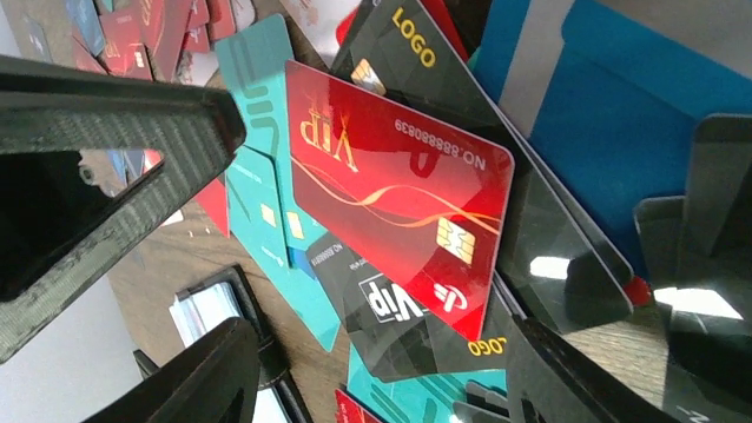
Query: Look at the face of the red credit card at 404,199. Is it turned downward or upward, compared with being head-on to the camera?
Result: Down
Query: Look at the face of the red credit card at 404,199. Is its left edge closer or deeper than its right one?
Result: Deeper
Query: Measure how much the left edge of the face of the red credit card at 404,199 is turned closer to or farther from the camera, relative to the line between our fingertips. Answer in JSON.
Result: {"direction": "farther", "degrees": 49}
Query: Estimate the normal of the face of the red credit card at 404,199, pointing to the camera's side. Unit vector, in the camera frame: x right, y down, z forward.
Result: x=-0.76, y=0.33, z=-0.56
